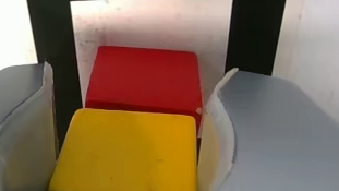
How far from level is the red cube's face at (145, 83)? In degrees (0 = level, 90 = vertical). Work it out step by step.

Normal (right, down, forward): [0.12, -0.81, -0.58]
Up: [0.01, 0.58, -0.81]
Result: 90°

